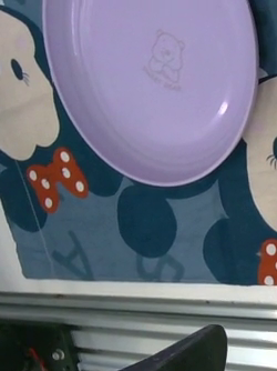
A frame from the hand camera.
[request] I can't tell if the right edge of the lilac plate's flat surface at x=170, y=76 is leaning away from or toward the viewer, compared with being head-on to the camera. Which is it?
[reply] Toward.
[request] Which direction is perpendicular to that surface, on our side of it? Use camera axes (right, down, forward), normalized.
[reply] x=-0.71, y=0.19, z=-0.68
